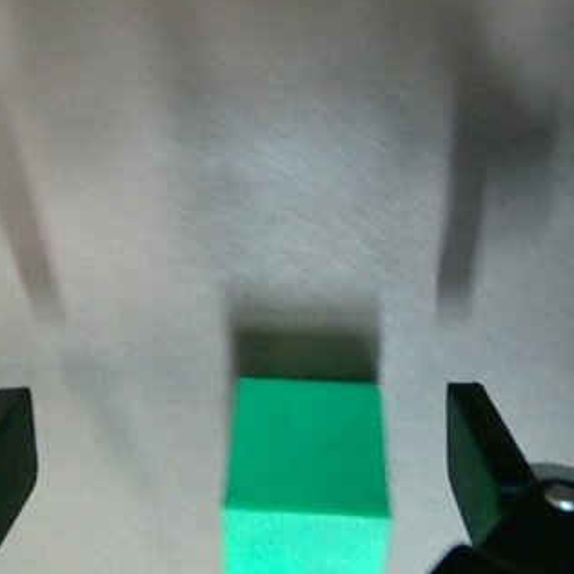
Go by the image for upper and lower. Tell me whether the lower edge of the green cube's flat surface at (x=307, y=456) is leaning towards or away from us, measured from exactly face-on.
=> towards
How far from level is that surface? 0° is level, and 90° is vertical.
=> 85 deg
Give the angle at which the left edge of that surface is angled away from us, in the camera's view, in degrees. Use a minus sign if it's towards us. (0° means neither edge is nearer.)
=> -5
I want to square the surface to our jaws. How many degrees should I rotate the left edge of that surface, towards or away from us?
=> turn it away from us by 3 deg
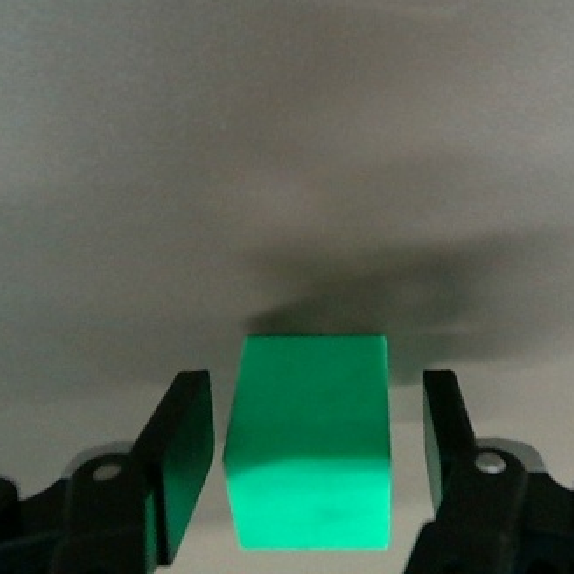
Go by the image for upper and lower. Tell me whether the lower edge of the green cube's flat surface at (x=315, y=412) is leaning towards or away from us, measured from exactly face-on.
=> towards
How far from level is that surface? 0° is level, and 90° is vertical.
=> 90 deg
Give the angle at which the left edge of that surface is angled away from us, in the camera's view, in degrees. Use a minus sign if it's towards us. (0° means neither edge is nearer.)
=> 4
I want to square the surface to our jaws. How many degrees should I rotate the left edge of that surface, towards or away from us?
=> turn it towards us by 1 deg
